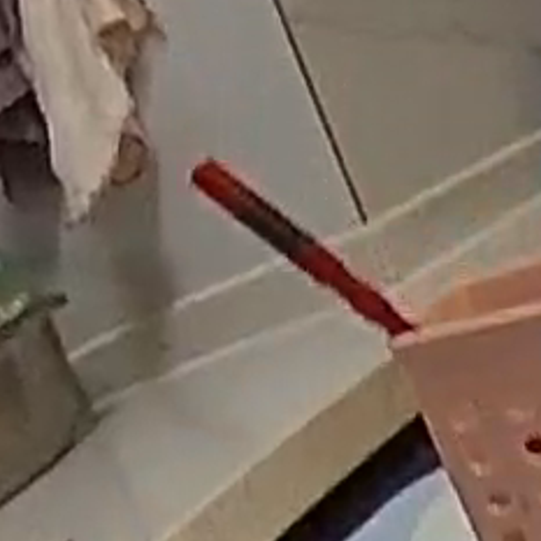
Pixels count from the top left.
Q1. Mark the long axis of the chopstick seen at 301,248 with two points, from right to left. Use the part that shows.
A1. 408,334 and 194,165

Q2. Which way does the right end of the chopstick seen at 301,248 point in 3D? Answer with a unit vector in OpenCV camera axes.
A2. x=0.77, y=0.64, z=0.09

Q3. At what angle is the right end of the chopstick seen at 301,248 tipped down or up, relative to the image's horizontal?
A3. Down by 38 deg

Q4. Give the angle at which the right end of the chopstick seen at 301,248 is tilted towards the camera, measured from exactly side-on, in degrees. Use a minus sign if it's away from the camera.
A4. -5

